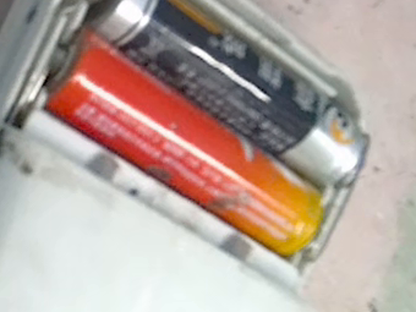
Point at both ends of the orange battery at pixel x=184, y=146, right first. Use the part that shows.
x=317, y=232 and x=62, y=68
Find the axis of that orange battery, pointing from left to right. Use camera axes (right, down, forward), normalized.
(0.67, 0.43, 0.60)
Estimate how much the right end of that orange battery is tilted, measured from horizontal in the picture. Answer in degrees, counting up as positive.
-33
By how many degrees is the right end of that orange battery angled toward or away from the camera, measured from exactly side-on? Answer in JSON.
{"direction": "away", "degrees": 37}
